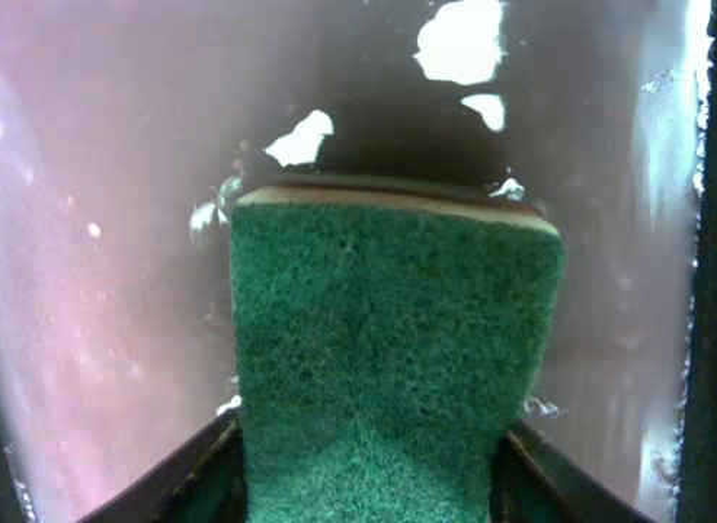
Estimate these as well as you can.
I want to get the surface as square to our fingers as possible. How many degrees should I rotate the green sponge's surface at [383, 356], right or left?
Turn it 3 degrees right

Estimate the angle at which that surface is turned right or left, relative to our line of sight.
2 degrees left

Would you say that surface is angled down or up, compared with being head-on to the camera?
Down

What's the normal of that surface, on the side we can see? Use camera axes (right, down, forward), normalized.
[-0.08, 0.26, -0.96]

